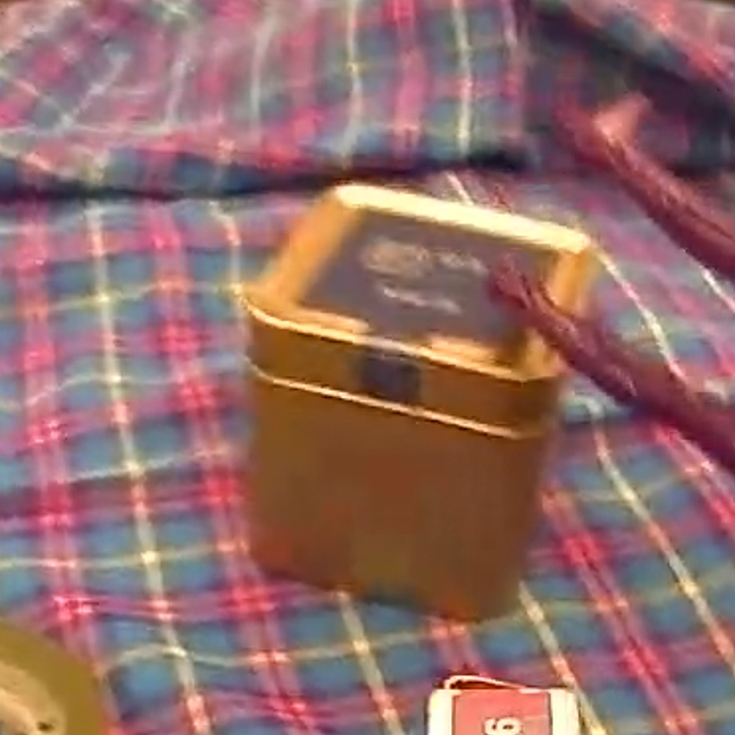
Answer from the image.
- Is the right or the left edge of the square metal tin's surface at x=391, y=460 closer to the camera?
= The right edge.
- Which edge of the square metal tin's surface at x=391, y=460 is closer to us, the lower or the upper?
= The upper edge.
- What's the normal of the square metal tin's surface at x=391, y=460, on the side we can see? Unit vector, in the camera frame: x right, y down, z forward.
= [-0.29, 0.50, -0.82]
